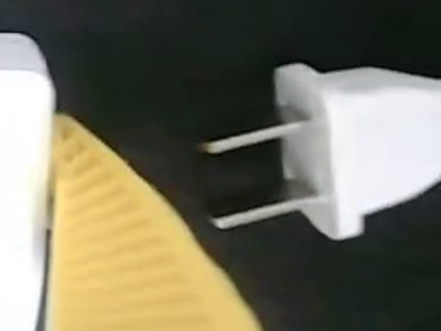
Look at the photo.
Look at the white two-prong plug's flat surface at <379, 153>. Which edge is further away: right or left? right
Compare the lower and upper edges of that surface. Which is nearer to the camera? upper
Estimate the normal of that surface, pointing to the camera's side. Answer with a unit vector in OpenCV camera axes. (0.34, 0.49, -0.80)
